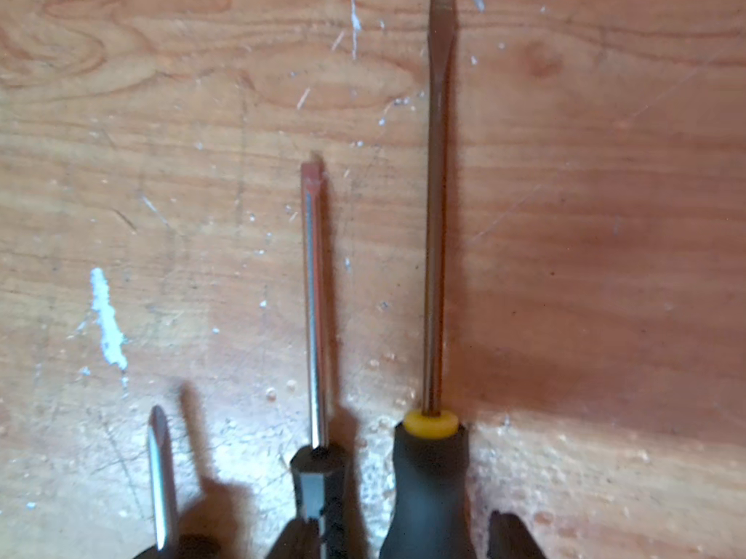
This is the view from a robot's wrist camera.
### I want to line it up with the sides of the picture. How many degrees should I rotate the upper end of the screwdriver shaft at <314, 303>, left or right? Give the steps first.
Ends: upper <309, 161>; lower <320, 449>
Result: turn it right by 2°

